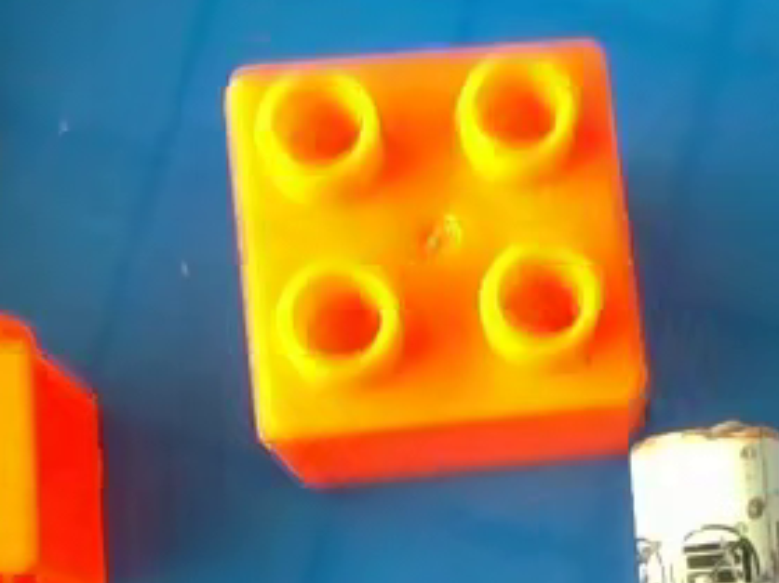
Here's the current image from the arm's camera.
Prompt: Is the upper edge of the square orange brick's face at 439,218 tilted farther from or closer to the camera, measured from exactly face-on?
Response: Farther from the camera.

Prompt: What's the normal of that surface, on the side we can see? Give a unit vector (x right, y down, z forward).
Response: [-0.15, -0.39, -0.91]

